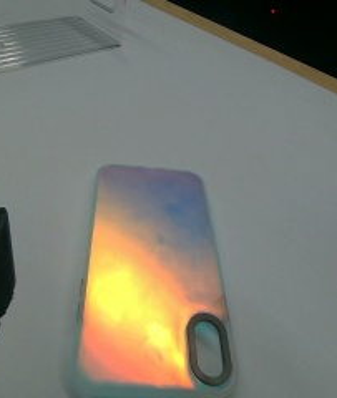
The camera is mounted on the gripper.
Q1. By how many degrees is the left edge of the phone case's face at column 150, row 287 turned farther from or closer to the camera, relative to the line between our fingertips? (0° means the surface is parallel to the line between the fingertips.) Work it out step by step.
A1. Normal (right, down, forward): (0.21, -0.70, -0.68)
Line between the fingertips: (1.00, 0.01, 0.07)
Result: 9 degrees closer to the camera

